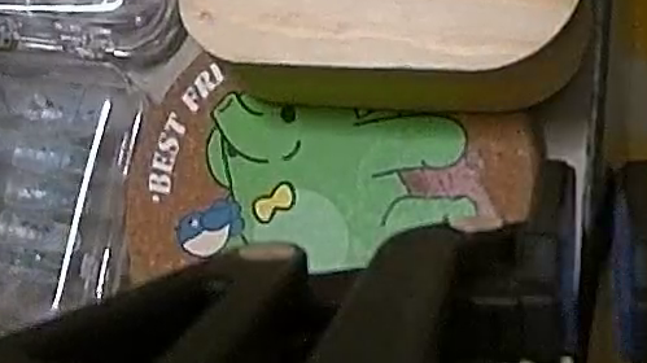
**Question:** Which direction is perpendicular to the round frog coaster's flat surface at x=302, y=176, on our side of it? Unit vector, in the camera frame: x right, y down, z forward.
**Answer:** x=-0.34, y=-0.30, z=-0.89

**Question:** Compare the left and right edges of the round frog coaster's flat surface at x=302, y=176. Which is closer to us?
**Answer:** the right edge

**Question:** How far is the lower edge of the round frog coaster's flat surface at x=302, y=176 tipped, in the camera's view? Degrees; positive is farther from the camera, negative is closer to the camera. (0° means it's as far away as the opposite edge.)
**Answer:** -19

